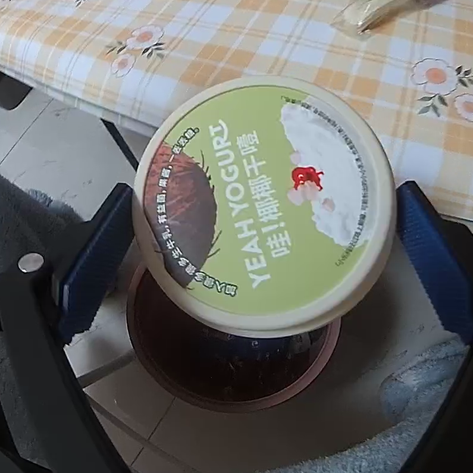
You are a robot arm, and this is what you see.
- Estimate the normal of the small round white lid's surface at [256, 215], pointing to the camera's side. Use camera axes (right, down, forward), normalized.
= [-0.21, -0.13, -0.97]
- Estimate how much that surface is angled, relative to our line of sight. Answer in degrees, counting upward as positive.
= 11
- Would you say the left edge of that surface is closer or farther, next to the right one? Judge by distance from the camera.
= Farther
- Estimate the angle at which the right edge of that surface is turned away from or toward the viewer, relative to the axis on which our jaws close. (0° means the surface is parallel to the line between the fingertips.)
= Toward by 8 deg
